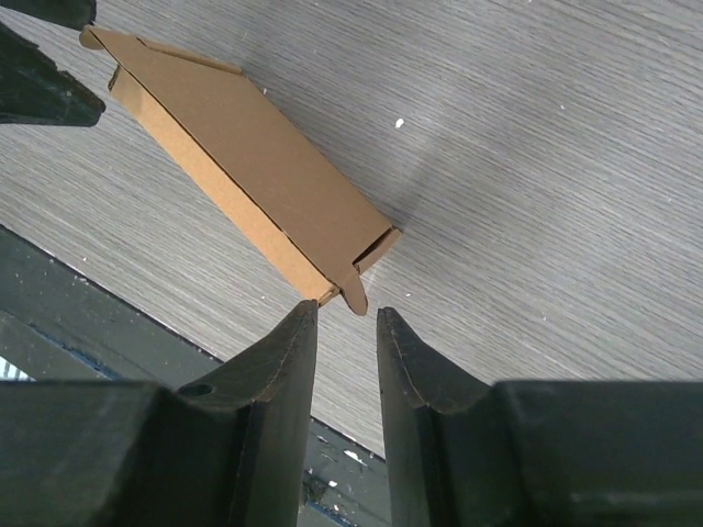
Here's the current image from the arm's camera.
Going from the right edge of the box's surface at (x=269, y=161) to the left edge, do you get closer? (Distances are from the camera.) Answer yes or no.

Yes

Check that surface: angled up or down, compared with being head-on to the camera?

Up

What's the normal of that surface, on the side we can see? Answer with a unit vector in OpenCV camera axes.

[0.66, -0.64, -0.40]

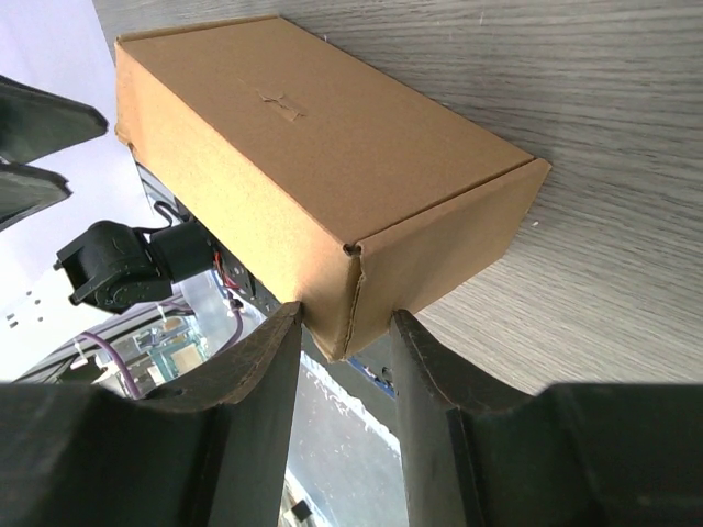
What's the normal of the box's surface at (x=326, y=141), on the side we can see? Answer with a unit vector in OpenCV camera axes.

[0.09, -0.71, -0.70]

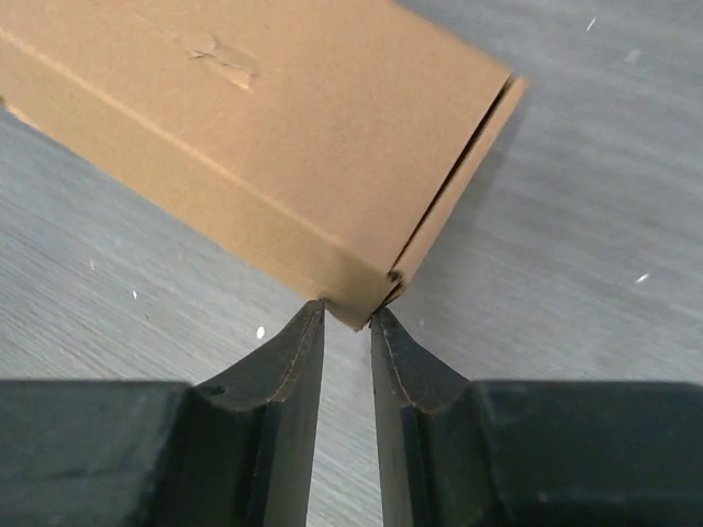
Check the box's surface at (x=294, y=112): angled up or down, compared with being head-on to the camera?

Up

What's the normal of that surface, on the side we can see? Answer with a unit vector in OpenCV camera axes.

[0.09, -0.24, -0.97]

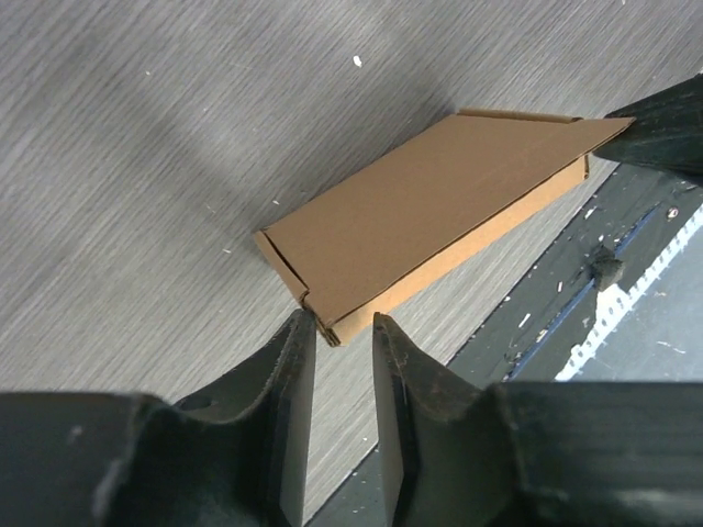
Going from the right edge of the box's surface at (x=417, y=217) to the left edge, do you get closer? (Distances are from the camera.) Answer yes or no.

No

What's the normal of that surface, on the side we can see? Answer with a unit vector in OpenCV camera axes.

[-0.39, -0.76, -0.52]

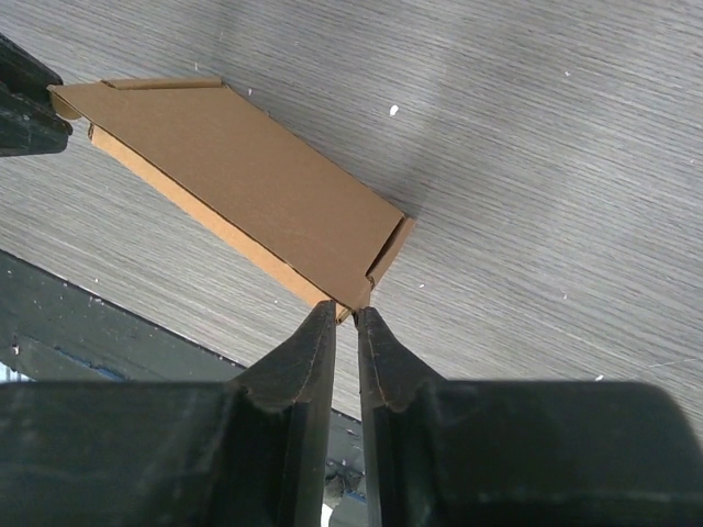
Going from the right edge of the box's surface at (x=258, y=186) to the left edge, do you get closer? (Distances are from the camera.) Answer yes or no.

Yes

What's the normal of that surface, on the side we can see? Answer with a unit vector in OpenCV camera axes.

[0.51, -0.70, -0.50]

